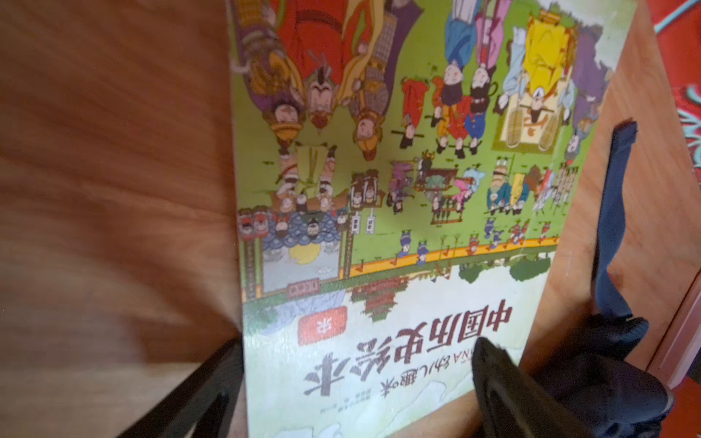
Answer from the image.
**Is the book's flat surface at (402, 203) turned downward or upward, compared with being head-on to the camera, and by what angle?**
20 degrees downward

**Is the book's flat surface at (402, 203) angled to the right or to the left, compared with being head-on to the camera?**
To the right

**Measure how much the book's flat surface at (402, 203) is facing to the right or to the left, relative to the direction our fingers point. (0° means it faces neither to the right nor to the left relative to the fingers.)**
24 degrees to the right

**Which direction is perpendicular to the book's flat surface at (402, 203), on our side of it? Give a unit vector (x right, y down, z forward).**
[0.40, 0.33, -0.86]

